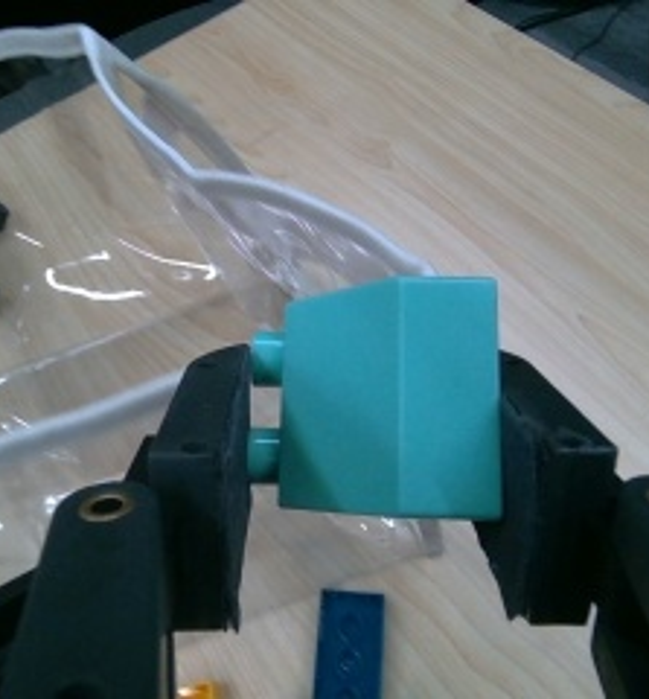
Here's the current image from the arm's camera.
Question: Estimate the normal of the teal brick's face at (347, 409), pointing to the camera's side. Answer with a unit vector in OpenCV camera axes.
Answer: x=-0.60, y=-0.16, z=-0.78

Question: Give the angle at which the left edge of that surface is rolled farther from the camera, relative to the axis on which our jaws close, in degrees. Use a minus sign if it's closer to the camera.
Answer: 40

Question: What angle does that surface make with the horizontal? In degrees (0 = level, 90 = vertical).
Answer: 37 deg.

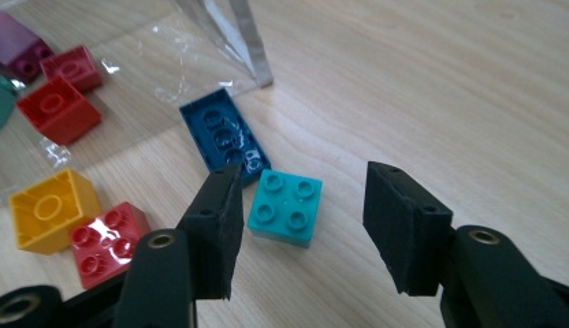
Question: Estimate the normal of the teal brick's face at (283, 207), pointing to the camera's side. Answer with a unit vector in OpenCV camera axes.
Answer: x=0.00, y=-0.40, z=-0.92

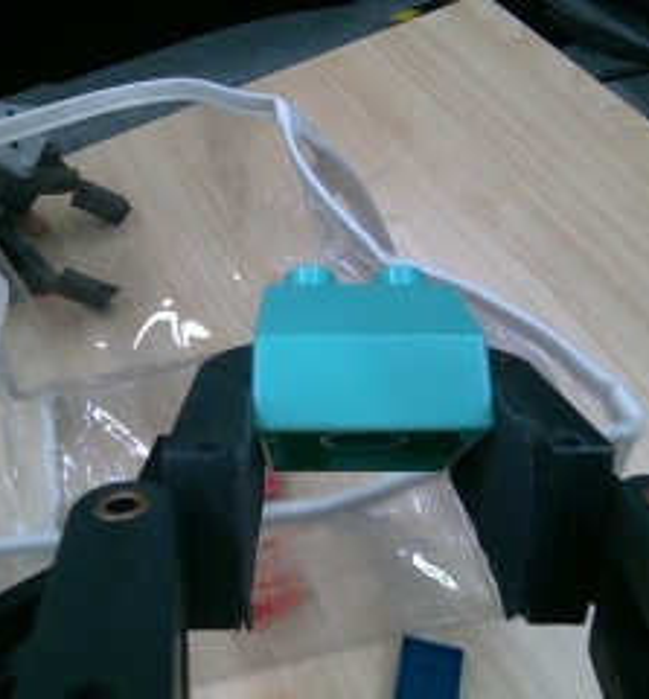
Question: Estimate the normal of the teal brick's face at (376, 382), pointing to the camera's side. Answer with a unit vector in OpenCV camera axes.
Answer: x=0.01, y=-0.24, z=-0.97

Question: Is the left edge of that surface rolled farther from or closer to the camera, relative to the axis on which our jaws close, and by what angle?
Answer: 1 deg farther from the camera.

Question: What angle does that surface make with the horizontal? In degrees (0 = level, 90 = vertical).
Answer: 17 deg.

